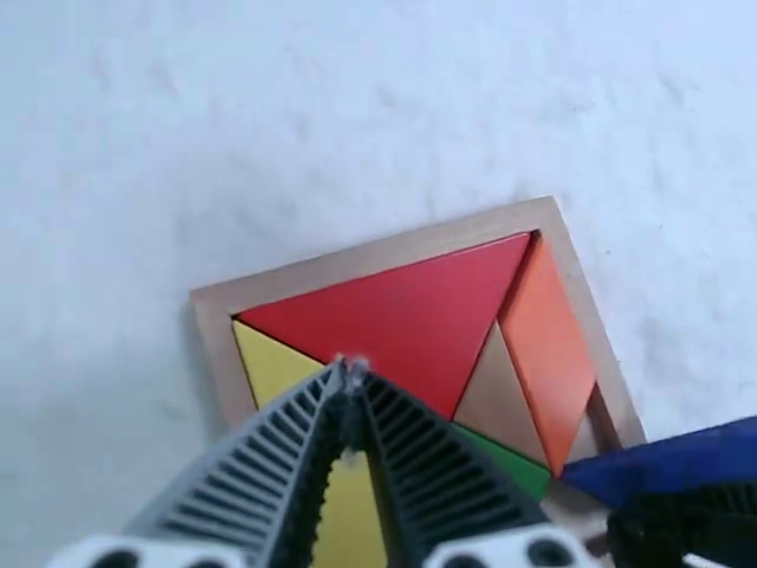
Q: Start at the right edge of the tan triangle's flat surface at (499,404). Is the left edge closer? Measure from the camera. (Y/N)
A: Y
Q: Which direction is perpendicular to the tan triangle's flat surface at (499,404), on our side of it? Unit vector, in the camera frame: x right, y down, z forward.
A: (0.21, -0.18, -0.96)
